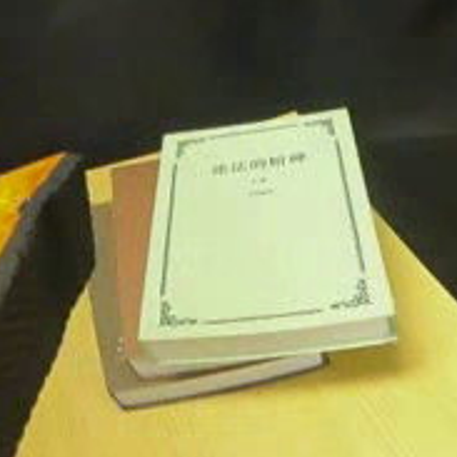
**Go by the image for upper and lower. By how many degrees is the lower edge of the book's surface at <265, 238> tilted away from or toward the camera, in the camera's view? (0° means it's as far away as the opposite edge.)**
32 deg toward

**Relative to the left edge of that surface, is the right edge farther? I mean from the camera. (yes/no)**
No

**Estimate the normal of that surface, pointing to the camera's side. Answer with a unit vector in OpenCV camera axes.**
(-0.26, -0.52, -0.81)

